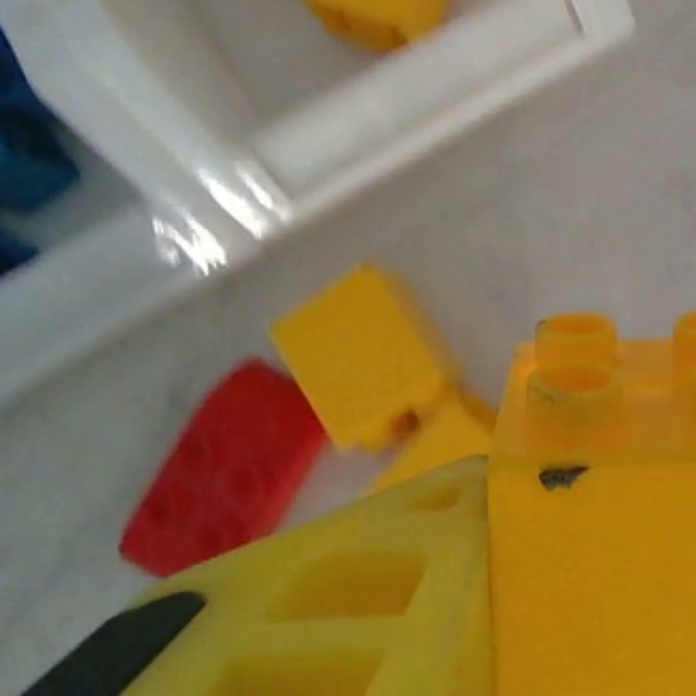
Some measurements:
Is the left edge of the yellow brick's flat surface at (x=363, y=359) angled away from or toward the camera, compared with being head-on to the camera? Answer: away
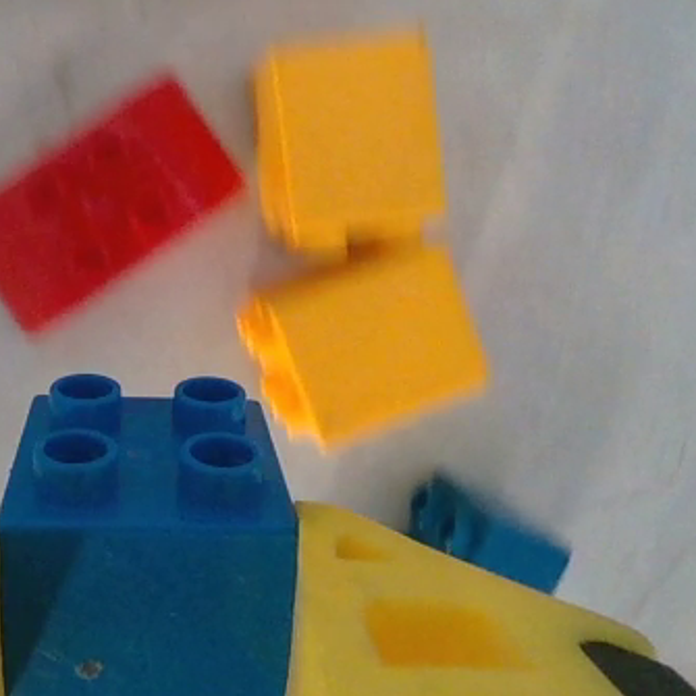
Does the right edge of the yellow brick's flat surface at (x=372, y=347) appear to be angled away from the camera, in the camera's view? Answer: yep
